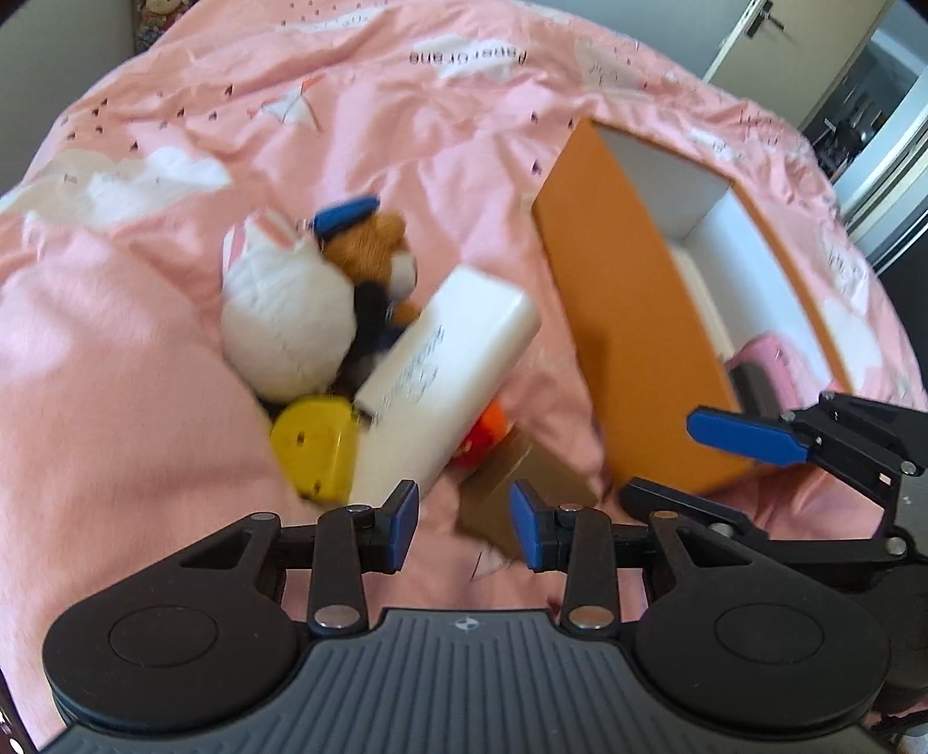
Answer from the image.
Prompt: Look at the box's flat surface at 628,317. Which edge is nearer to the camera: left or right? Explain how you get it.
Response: Normal (right, down, forward): x=-0.95, y=0.00, z=-0.32
Result: right

